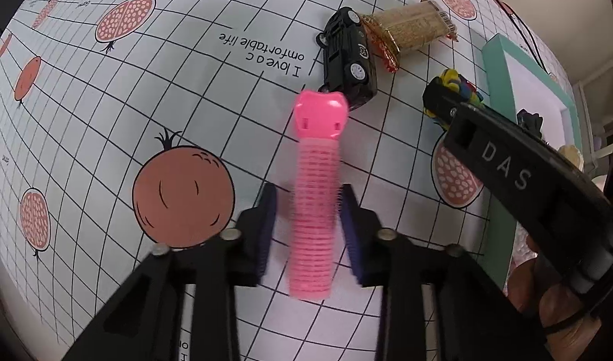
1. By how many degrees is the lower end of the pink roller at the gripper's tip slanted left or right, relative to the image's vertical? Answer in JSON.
{"direction": "left", "degrees": 3}
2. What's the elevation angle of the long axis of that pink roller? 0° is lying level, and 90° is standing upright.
3 degrees
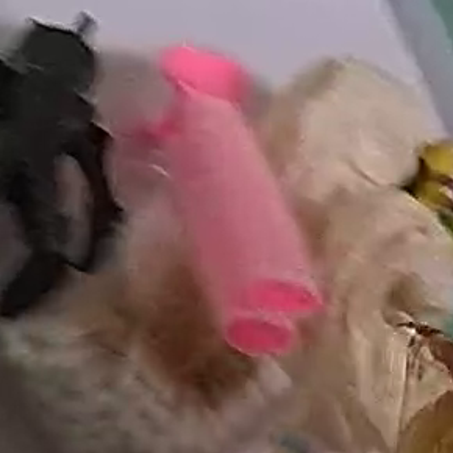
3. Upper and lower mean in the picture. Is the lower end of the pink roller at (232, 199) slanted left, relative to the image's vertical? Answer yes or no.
no
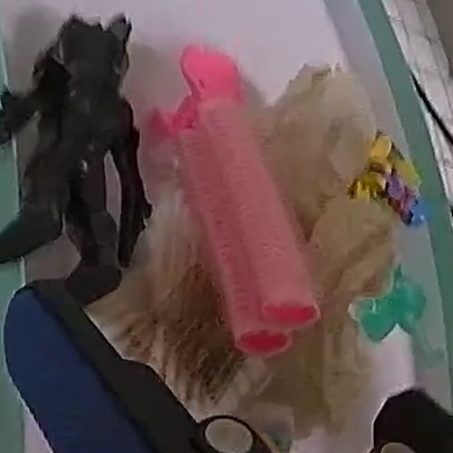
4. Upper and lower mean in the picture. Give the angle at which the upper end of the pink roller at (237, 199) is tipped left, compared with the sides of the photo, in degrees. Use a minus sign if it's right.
20
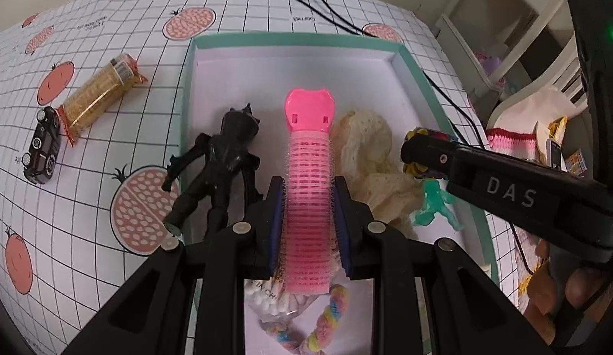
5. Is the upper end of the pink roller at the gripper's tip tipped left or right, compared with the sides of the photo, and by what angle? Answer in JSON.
{"direction": "right", "degrees": 1}
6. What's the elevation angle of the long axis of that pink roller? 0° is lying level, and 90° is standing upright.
9 degrees
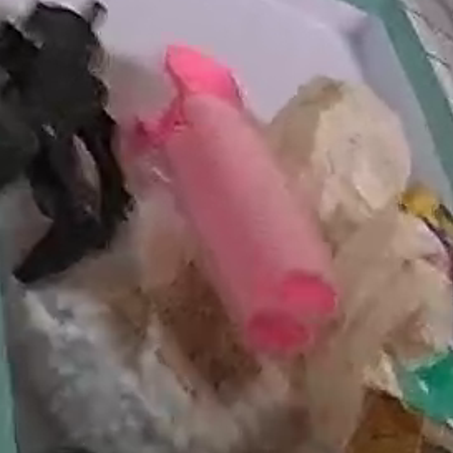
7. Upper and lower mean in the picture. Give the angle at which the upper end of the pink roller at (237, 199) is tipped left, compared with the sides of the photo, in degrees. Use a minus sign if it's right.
24
